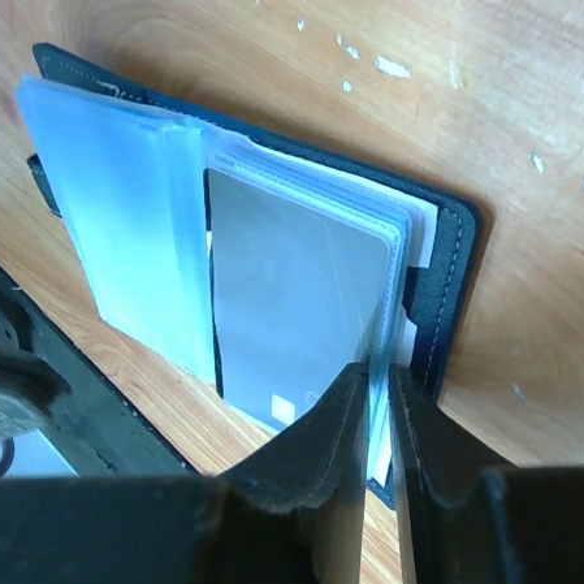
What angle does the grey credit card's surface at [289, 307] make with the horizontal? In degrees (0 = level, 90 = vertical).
4 deg

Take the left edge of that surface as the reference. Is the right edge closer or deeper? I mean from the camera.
Closer

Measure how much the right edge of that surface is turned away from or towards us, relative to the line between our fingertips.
31 deg towards

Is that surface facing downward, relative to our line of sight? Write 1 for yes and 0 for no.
1

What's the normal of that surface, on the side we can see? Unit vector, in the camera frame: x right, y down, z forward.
(-0.64, 0.40, -0.66)

